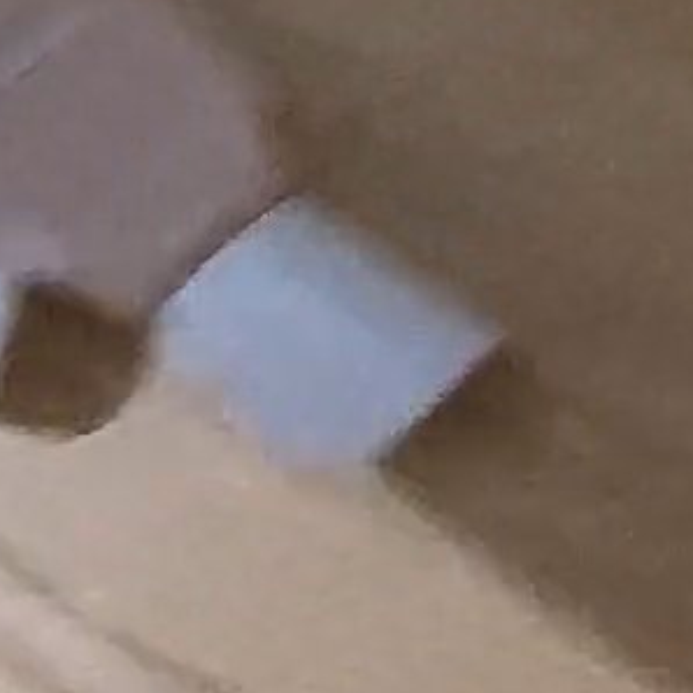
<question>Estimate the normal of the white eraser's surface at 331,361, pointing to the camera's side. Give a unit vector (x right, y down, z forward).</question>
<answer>[0.00, 0.08, -1.00]</answer>
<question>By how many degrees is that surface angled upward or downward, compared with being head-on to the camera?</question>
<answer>Down by 5°</answer>
